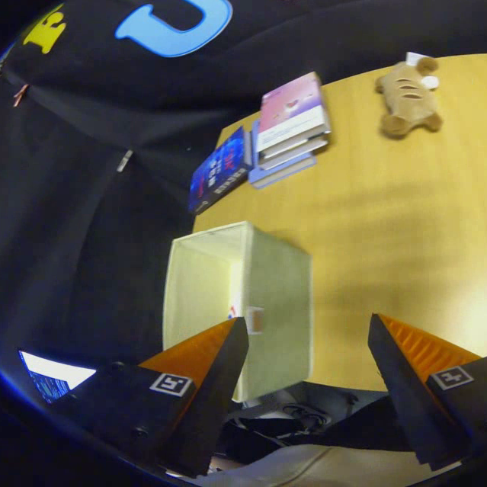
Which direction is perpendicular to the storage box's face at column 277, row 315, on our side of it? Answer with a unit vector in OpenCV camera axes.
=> x=0.73, y=-0.11, z=-0.67
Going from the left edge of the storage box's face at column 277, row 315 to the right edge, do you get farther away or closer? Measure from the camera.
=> farther away
